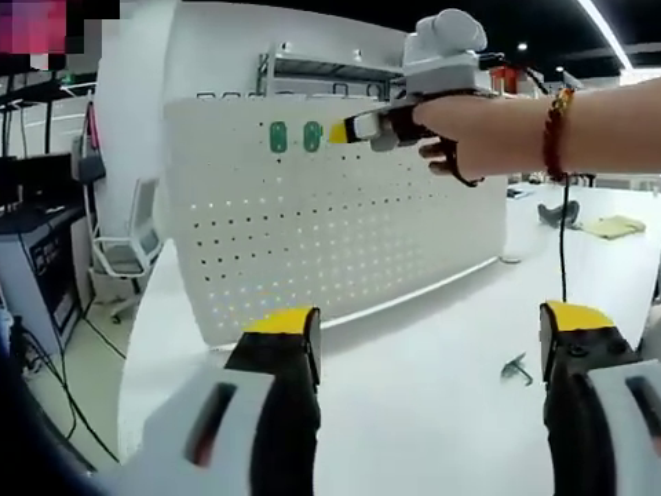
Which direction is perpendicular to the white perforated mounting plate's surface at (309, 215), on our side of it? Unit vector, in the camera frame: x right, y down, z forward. [0.38, 0.28, -0.88]
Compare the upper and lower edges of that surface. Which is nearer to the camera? upper
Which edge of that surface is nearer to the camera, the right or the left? left
